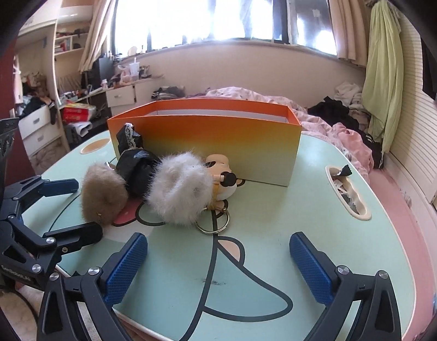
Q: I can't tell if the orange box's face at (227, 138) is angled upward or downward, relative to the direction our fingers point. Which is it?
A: Downward.
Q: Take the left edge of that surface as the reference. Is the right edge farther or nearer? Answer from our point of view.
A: Nearer.
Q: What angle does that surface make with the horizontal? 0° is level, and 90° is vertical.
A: 88°.
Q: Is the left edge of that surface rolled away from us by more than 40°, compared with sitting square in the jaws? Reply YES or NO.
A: NO
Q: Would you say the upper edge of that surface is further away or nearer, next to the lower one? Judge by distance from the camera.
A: Nearer.
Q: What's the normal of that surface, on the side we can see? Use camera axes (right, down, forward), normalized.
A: (-0.29, 0.53, -0.79)
